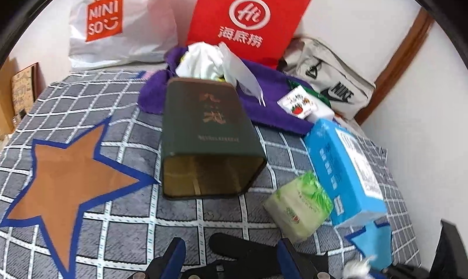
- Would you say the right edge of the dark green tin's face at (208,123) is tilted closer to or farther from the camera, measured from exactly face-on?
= Farther
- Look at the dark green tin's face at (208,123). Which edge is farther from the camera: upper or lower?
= Upper
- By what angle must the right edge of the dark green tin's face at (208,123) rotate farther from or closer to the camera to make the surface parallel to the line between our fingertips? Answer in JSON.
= {"turn": "closer", "degrees": 16}
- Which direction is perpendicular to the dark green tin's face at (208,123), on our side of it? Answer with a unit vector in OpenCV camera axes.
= (0.30, -0.71, -0.64)
